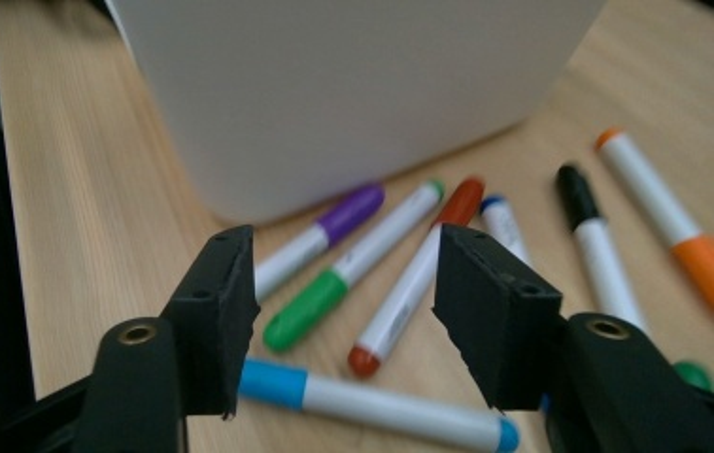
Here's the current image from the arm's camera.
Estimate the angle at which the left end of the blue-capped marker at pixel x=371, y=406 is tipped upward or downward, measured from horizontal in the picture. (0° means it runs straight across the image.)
Upward by 12°.
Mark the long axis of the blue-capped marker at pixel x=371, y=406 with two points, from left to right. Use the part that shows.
x=241, y=379 and x=518, y=437
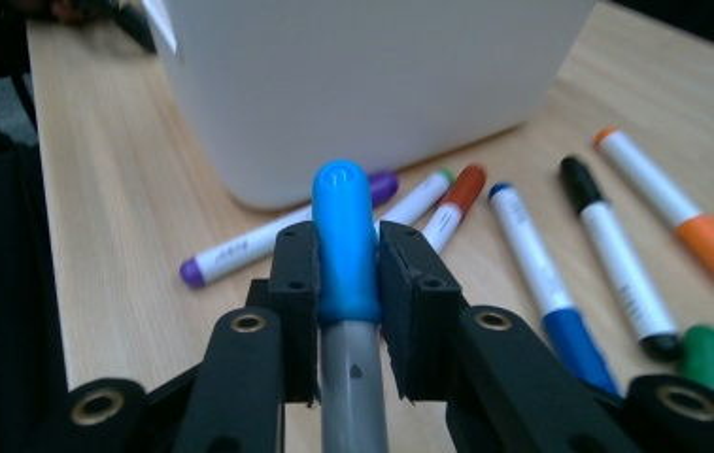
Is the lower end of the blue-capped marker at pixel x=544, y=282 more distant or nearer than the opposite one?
Nearer.
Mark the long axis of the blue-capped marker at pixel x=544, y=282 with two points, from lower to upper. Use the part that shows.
x=600, y=397 and x=497, y=184
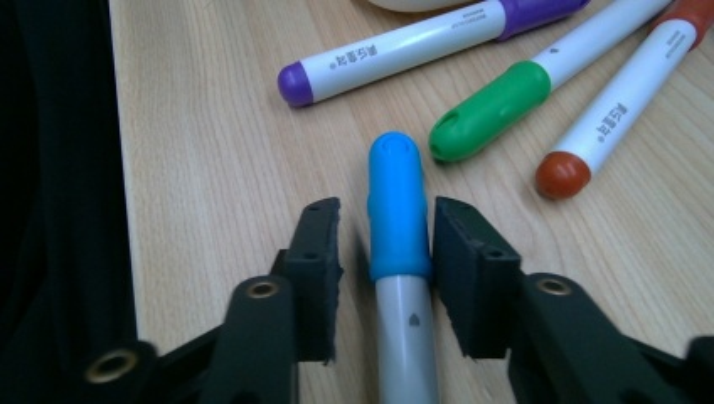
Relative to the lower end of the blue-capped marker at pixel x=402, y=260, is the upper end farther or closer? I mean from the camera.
Farther.
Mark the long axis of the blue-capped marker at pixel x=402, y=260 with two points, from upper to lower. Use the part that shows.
x=392, y=132 and x=412, y=403
